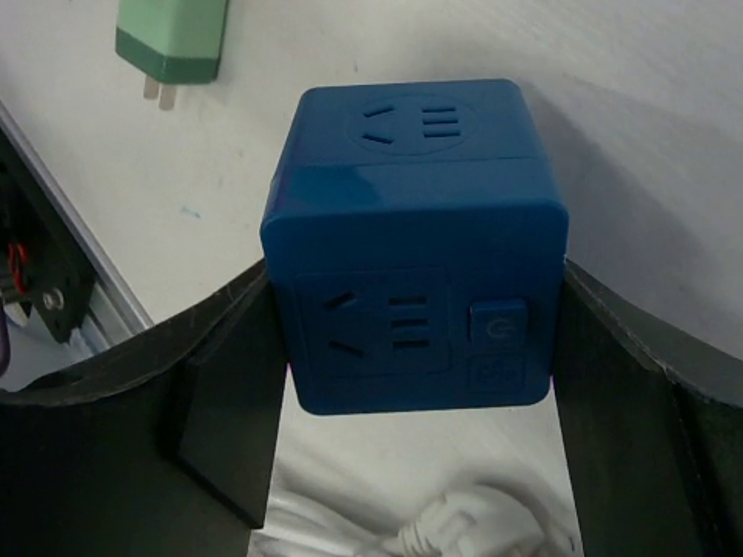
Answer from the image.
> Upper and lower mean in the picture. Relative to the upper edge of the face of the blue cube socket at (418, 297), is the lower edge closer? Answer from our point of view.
No
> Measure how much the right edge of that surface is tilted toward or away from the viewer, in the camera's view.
0°
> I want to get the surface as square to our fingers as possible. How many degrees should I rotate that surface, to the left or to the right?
Turn it left by 1°
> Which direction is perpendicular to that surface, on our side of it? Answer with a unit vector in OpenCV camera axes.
(-0.07, 0.59, -0.81)
